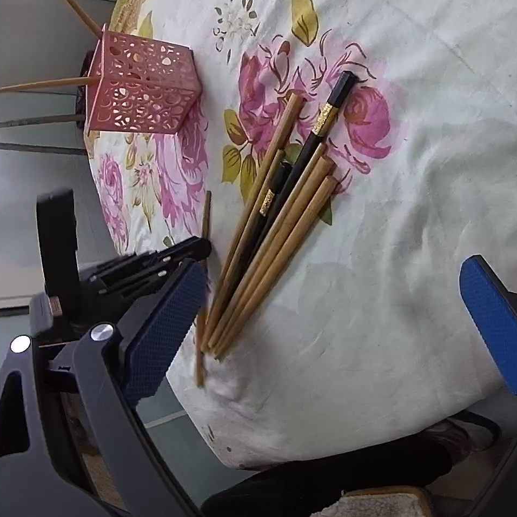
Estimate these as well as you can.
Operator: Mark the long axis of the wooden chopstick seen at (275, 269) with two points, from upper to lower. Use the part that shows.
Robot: (334, 178) and (216, 358)
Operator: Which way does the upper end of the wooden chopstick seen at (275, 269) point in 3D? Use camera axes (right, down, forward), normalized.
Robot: [0.37, -0.63, -0.68]
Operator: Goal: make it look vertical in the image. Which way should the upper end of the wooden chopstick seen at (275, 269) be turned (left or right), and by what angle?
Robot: turn it left by 33°
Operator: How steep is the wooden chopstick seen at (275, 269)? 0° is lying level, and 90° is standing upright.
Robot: 0°
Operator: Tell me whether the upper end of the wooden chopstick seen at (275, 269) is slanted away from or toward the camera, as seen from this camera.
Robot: toward
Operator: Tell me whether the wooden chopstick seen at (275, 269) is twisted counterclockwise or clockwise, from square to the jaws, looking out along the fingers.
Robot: clockwise
